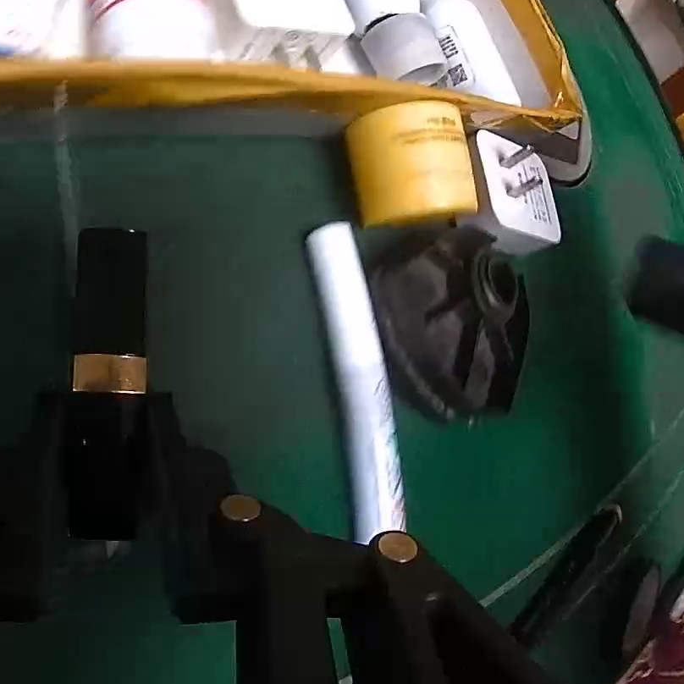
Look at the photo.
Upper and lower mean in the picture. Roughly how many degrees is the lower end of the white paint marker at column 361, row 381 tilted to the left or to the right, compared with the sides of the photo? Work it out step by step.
Ends: lower column 381, row 540; upper column 325, row 224
Result: Right by 10 degrees

